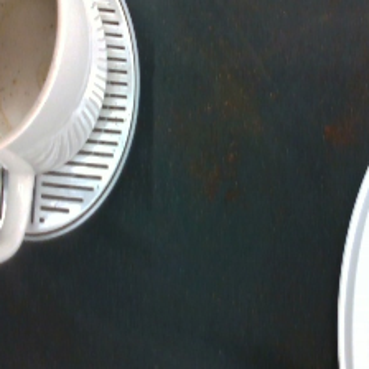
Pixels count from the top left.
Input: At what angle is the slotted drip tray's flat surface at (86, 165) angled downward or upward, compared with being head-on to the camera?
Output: up by 3°
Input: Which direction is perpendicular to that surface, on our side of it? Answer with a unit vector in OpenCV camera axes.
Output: (-0.03, -0.01, -1.00)
